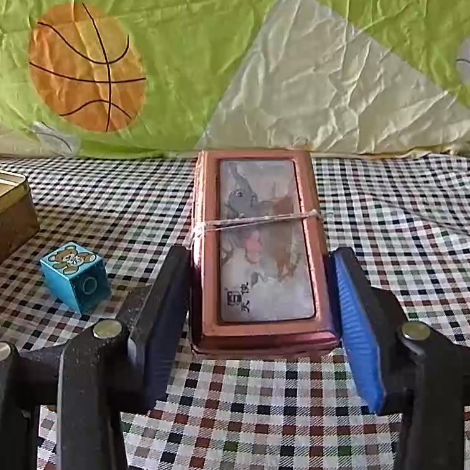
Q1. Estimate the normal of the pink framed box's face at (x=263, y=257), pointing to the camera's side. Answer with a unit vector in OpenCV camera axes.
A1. [-0.03, -0.49, -0.87]

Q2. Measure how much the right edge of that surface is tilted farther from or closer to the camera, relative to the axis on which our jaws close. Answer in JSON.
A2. {"direction": "farther", "degrees": 1}

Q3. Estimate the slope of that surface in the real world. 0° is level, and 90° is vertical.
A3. 28°

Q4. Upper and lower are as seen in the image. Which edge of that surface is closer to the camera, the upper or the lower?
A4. lower

